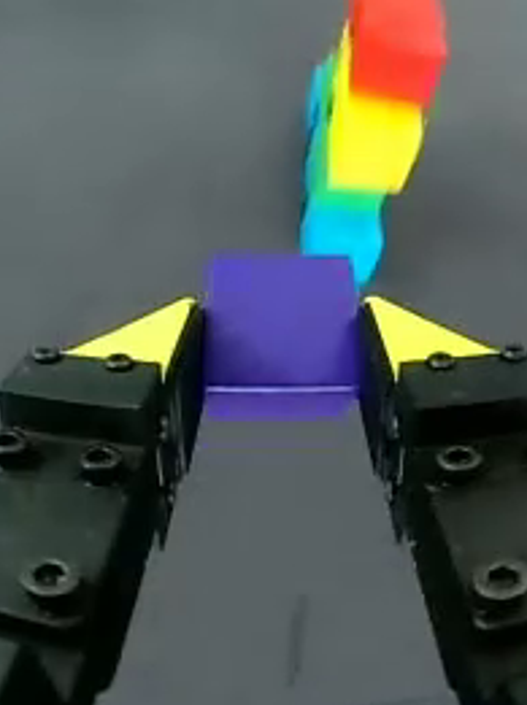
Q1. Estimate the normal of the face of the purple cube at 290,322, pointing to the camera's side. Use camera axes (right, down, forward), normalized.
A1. [-0.03, -0.49, -0.87]

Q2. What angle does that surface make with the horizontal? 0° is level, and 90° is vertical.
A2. 10 degrees

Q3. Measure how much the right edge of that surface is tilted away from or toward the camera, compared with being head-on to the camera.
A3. 0 degrees

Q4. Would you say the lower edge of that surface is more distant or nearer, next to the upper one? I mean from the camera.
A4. Nearer

